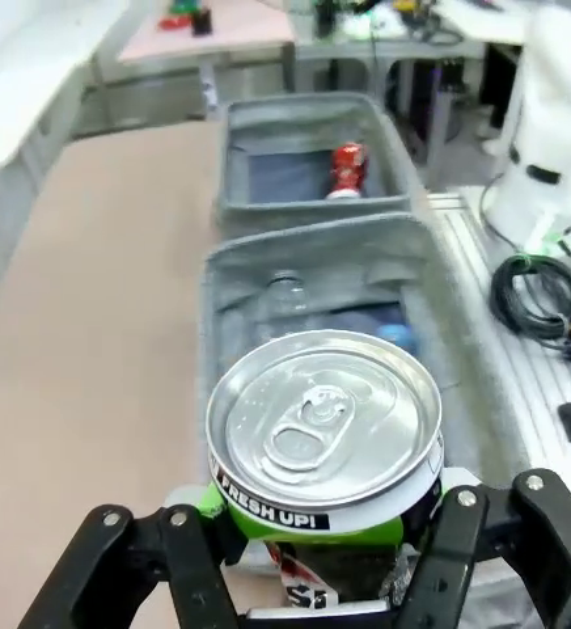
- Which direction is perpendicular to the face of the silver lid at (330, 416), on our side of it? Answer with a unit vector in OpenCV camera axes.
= x=-0.12, y=-0.68, z=-0.72
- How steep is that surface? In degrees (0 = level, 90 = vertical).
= 5°
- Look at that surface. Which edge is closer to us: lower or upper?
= Lower
